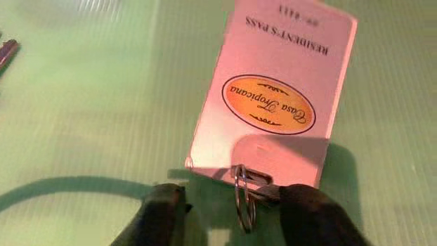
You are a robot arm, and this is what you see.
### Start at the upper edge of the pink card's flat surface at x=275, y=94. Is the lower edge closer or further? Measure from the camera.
closer

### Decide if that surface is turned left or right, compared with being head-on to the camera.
right

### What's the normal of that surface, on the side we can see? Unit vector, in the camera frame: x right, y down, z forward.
[0.11, -0.41, -0.91]

